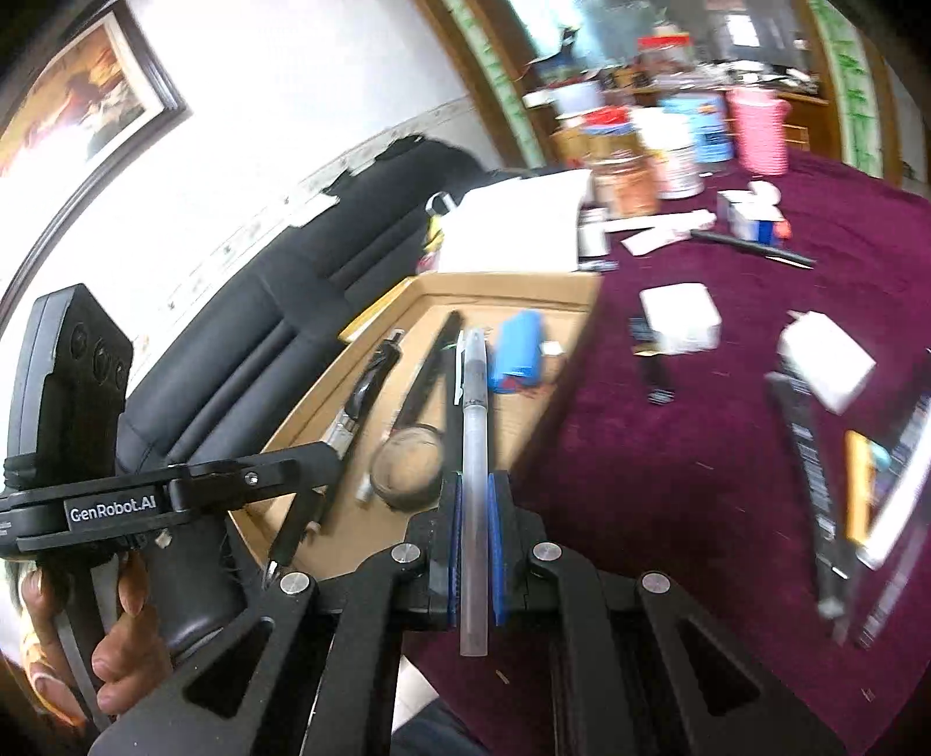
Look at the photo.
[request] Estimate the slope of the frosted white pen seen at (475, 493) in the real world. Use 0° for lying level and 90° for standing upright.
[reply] 5 degrees.
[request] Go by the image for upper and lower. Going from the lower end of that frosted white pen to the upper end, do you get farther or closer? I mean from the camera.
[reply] Farther.
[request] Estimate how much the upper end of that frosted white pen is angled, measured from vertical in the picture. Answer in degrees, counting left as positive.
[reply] 0
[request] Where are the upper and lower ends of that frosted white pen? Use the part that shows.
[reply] (474, 328) and (474, 655)
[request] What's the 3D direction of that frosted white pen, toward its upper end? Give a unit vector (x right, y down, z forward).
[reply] (0.01, -0.77, 0.64)
